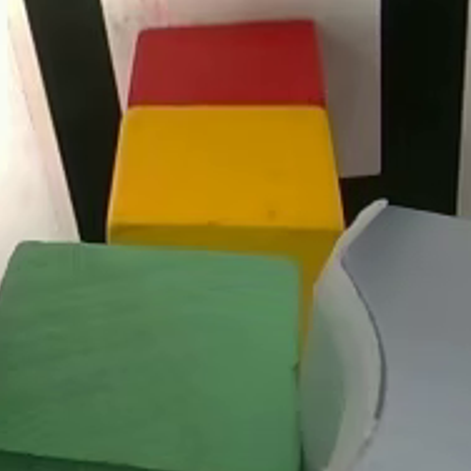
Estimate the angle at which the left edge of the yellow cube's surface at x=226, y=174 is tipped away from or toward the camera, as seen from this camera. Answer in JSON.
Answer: {"direction": "toward", "degrees": 2}
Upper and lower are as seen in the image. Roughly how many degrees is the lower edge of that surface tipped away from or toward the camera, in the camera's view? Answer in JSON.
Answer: {"direction": "toward", "degrees": 56}
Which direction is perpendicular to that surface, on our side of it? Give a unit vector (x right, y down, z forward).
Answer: x=0.03, y=-0.79, z=-0.61
